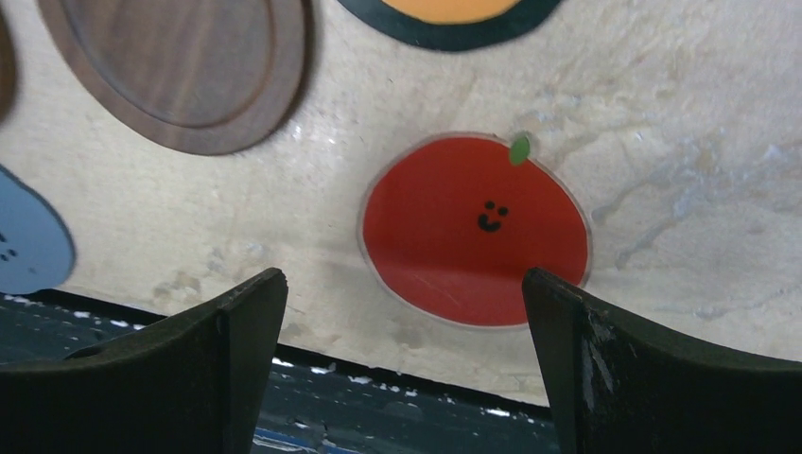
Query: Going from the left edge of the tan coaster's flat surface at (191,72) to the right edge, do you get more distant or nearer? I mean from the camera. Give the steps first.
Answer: Normal (right, down, forward): (-0.20, 0.43, -0.88)
Result: Nearer.
